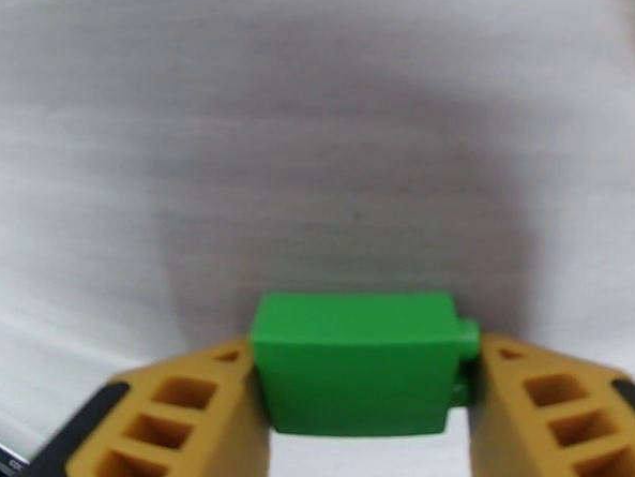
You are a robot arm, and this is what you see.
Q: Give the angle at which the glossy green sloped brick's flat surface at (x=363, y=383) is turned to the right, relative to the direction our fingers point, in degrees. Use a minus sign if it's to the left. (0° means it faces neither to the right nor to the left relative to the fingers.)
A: -1
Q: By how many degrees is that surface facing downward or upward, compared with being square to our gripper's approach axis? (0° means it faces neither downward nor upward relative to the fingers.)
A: 15° up.
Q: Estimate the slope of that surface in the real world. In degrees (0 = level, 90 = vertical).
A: 4°.
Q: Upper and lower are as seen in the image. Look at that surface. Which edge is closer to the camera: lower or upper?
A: Upper.
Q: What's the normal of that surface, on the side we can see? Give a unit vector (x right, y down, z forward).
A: x=-0.10, y=0.43, z=-0.90
